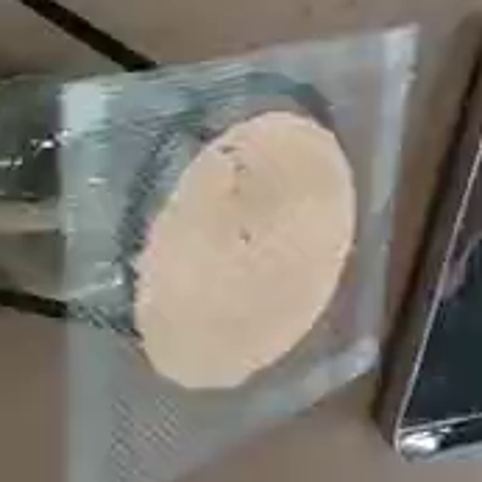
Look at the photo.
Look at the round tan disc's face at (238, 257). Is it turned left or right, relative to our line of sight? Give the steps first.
Normal (right, down, forward): x=0.67, y=0.32, z=-0.67
Result: right
